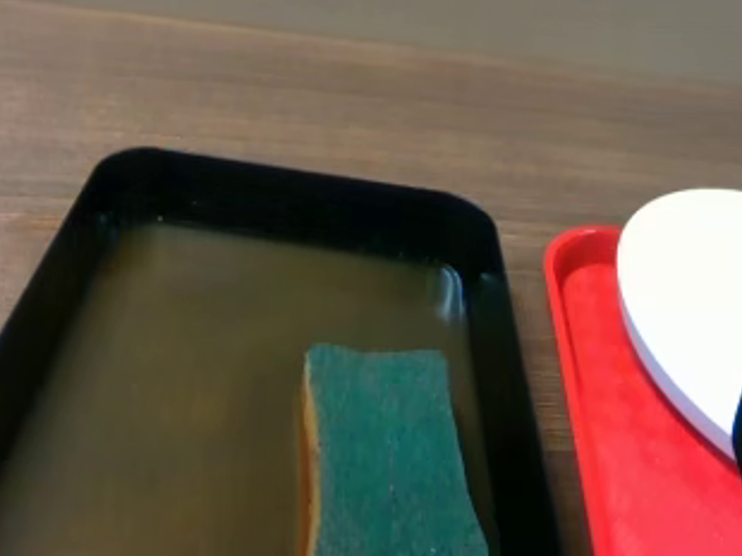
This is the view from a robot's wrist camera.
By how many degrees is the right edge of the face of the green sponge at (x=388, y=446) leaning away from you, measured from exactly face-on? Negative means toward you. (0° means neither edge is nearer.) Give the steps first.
Normal (right, down, forward): (0.16, -0.72, -0.67)
Result: 12
